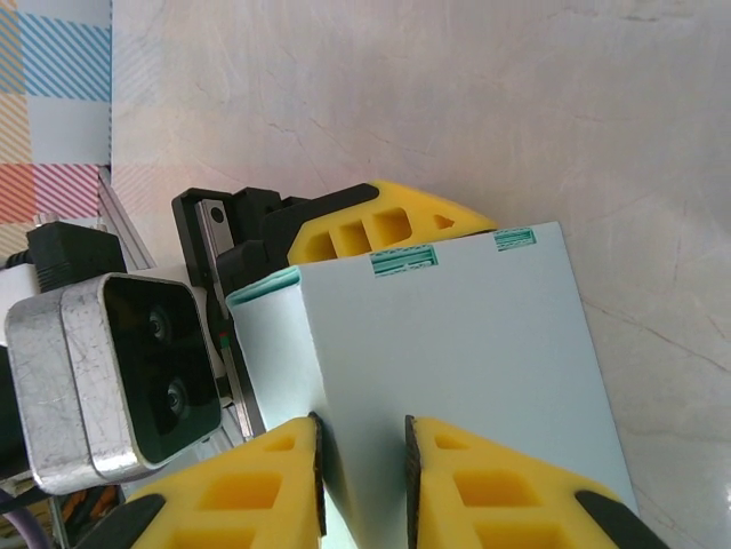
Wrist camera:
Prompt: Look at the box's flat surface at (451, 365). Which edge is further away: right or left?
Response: the right edge

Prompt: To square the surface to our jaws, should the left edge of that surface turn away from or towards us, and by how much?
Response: turn it away from us by 37 degrees

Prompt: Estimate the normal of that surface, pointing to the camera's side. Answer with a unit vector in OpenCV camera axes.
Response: (0.60, -0.14, -0.78)

